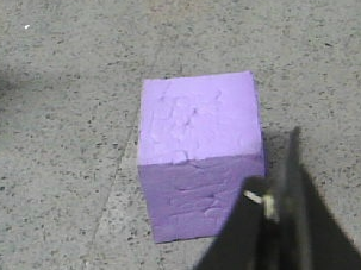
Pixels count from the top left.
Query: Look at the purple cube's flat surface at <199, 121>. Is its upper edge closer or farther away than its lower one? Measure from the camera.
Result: farther away
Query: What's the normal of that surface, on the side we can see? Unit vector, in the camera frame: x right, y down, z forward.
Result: [-0.12, -0.69, -0.72]
